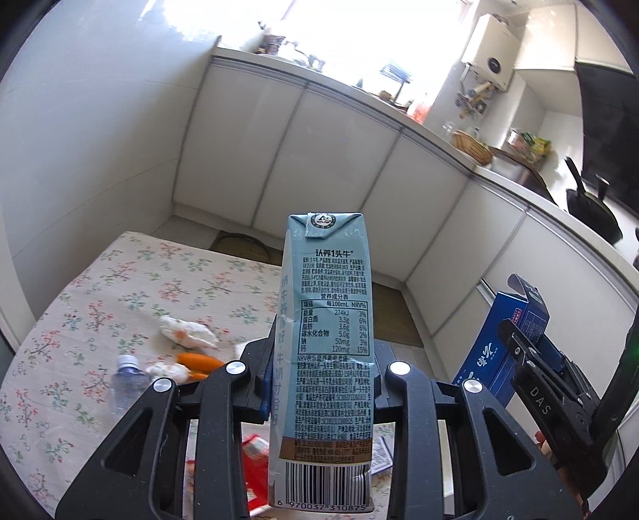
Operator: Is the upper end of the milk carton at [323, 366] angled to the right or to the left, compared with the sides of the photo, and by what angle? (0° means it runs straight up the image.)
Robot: 1° right
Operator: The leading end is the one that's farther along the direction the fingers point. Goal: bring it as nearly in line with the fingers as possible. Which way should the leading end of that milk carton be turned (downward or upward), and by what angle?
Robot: Turn it 49° down
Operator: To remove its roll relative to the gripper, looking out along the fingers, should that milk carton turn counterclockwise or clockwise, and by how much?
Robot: Turn it 2° CCW
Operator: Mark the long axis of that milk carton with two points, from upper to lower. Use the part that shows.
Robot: [326, 212] and [319, 514]
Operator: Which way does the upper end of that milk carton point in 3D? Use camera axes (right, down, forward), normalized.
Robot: x=0.03, y=-0.90, z=0.45
